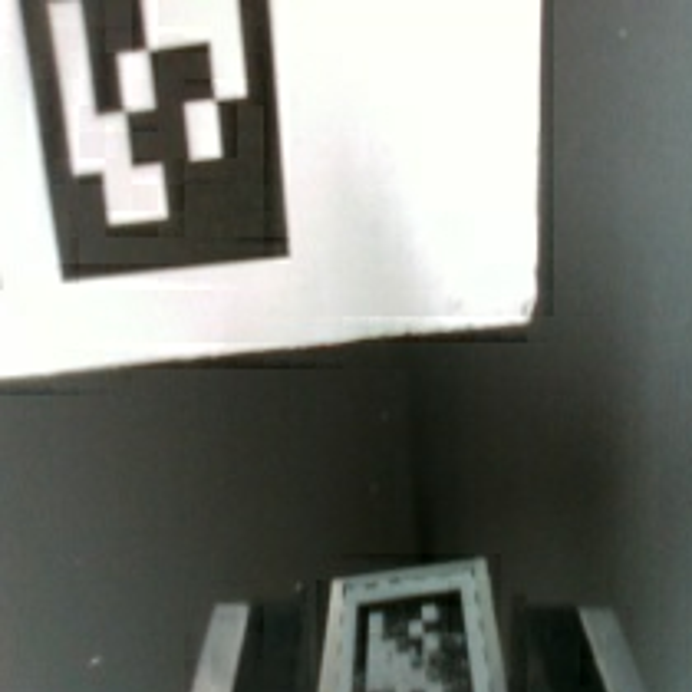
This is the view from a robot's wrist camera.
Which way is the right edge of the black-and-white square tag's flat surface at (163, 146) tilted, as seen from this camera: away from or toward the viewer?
toward the viewer
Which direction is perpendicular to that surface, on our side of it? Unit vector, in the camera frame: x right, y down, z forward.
[-0.07, 0.30, -0.95]
